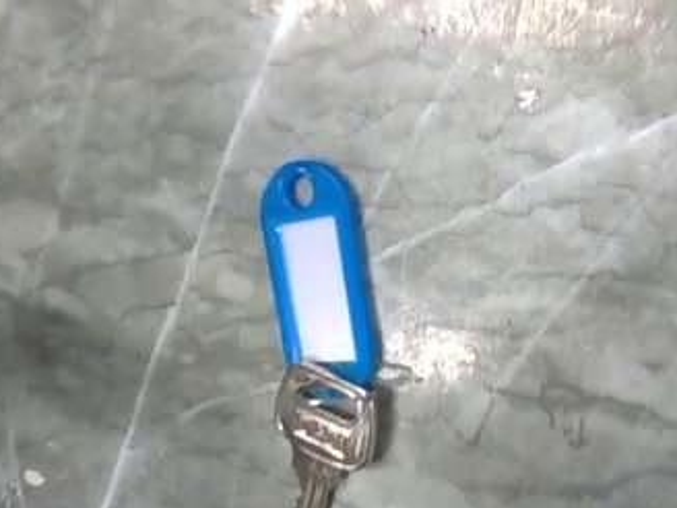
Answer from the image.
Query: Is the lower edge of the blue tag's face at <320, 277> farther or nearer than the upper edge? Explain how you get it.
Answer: Normal (right, down, forward): [-0.50, 0.10, -0.86]
Result: farther
